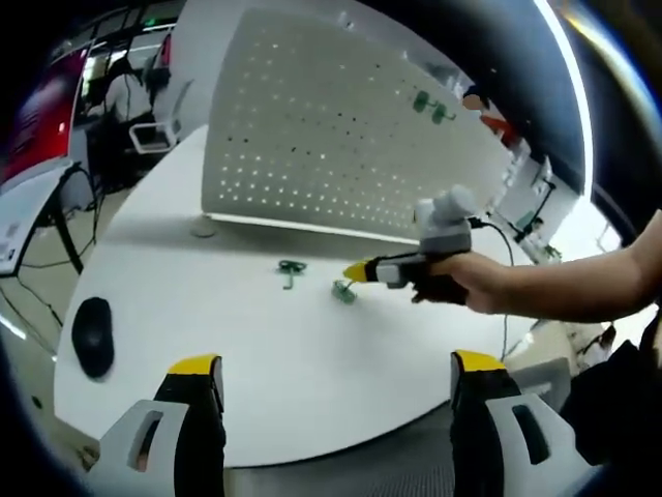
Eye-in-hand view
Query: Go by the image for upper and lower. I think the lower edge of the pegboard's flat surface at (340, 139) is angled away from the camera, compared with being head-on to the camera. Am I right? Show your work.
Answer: Normal (right, down, forward): x=0.26, y=0.68, z=-0.69
Result: Yes.
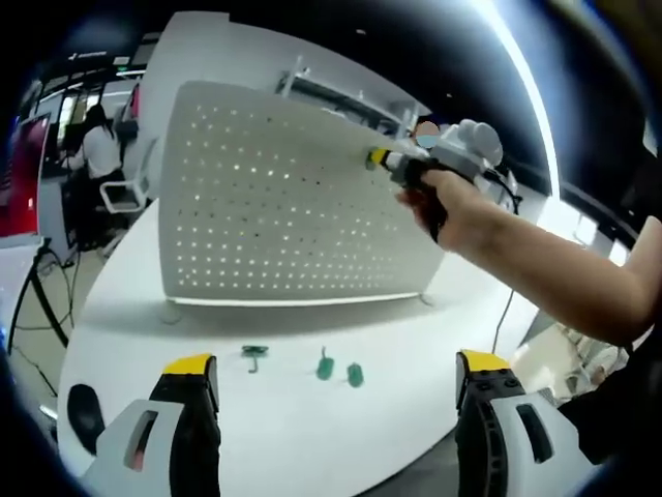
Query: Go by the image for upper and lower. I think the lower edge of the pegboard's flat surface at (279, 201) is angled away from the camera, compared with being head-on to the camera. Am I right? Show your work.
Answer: Normal (right, down, forward): x=0.41, y=0.49, z=-0.77
Result: Yes.
